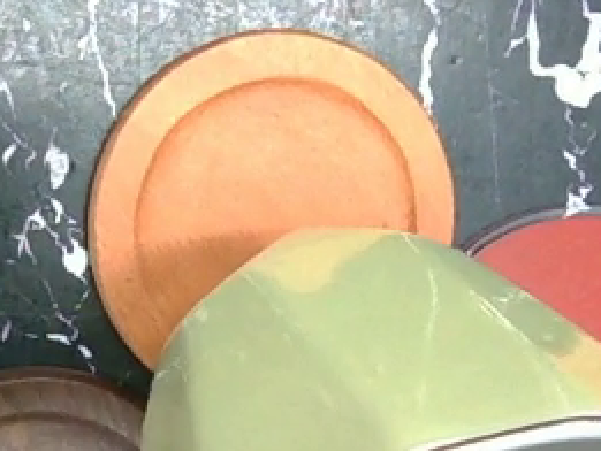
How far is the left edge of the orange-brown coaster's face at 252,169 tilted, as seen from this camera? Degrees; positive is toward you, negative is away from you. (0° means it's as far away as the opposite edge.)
14
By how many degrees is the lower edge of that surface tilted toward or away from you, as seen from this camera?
3° away from me
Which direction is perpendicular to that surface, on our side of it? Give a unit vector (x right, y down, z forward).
x=0.29, y=0.11, z=-0.95
